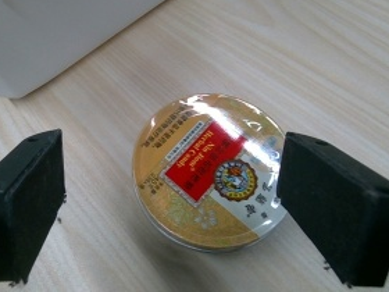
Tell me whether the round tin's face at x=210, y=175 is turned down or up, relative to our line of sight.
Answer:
Up
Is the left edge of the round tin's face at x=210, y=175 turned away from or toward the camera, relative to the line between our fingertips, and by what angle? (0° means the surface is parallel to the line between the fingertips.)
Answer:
6° away from the camera
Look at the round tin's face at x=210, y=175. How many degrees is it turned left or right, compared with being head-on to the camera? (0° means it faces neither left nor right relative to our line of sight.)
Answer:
7° right
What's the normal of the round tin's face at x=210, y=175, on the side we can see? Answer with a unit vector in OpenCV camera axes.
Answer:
(0.07, -0.39, -0.92)
